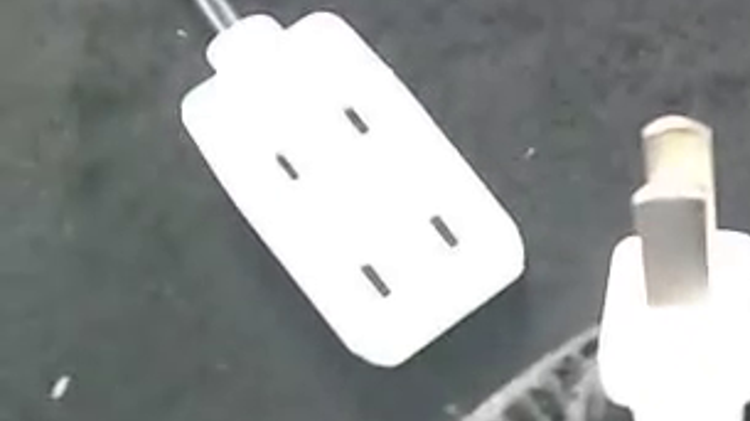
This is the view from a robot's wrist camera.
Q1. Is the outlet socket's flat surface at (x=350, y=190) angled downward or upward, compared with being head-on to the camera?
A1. Up

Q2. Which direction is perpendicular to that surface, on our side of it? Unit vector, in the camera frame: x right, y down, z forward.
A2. (-0.19, -0.21, -0.96)

